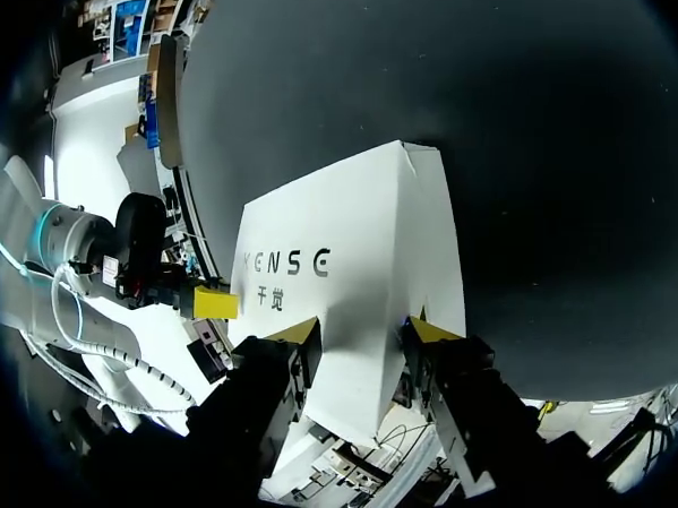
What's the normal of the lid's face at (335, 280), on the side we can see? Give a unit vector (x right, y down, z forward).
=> [-0.70, -0.08, -0.71]
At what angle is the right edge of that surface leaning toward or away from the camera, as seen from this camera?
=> toward by 45°
